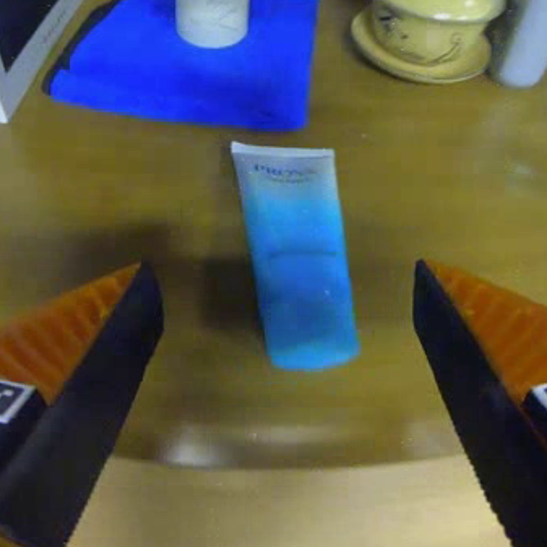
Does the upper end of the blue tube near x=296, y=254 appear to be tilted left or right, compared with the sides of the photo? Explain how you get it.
Ends: upper x=274, y=136; lower x=320, y=370
Result: Left.
